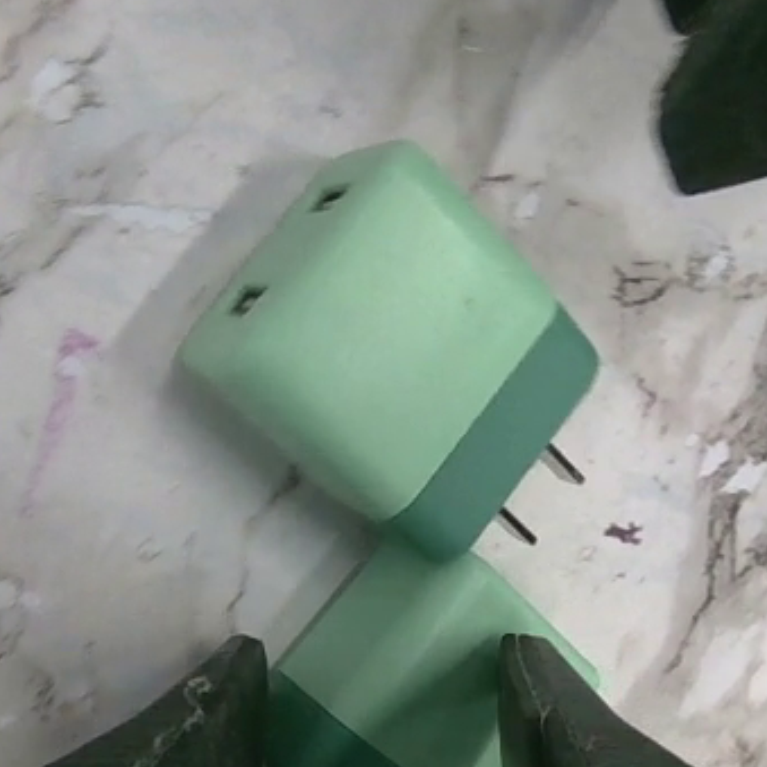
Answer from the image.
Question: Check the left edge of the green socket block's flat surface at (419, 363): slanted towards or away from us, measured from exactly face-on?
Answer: towards

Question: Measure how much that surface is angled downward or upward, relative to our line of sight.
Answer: 4° down

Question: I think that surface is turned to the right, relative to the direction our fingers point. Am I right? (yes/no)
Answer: yes

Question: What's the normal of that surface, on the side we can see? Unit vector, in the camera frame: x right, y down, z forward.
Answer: x=0.43, y=0.08, z=-0.90

